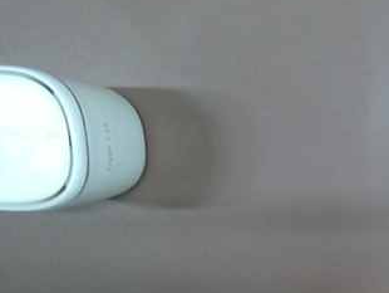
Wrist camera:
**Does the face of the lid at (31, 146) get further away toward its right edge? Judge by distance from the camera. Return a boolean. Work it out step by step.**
Normal (right, down, forward): (-0.34, 0.06, -0.94)
Result: false

